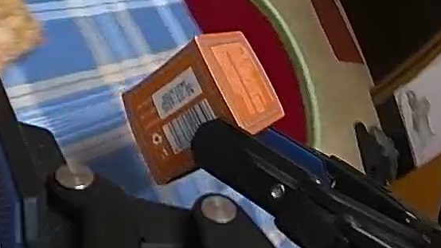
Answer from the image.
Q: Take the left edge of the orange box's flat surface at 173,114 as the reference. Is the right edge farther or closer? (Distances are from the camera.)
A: closer
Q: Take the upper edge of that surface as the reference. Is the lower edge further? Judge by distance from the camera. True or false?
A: true
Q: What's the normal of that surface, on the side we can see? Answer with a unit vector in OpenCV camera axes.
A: x=-0.45, y=0.15, z=-0.88
